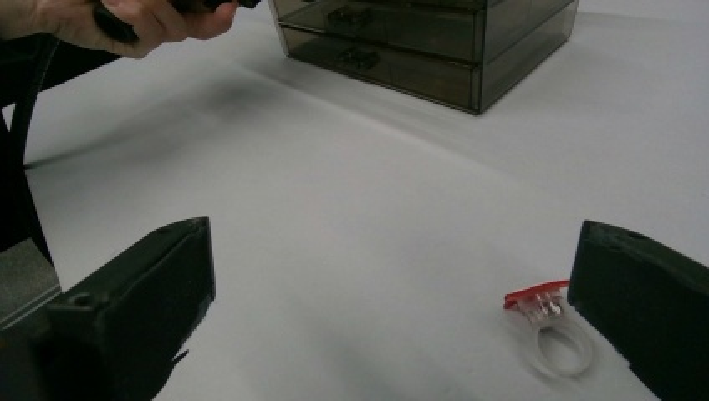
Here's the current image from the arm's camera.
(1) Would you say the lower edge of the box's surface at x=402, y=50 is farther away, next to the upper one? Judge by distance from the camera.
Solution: Yes.
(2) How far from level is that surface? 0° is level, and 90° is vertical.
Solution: 88°.
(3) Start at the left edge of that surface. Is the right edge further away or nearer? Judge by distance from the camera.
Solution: Nearer.
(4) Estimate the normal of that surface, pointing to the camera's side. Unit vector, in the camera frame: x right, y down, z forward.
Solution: x=-0.72, y=0.56, z=-0.42
